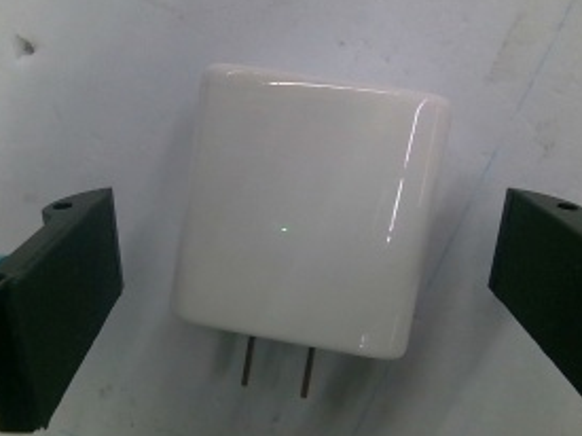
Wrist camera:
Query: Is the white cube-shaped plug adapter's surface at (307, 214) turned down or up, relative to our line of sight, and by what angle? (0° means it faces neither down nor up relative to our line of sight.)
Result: 5° down
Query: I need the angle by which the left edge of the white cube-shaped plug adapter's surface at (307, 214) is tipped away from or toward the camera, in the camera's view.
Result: 1° away
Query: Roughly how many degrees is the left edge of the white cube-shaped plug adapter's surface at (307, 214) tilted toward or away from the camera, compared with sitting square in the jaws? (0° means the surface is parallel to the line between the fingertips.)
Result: 6° away
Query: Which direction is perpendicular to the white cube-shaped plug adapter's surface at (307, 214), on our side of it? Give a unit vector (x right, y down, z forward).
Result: x=-0.05, y=0.09, z=-0.99
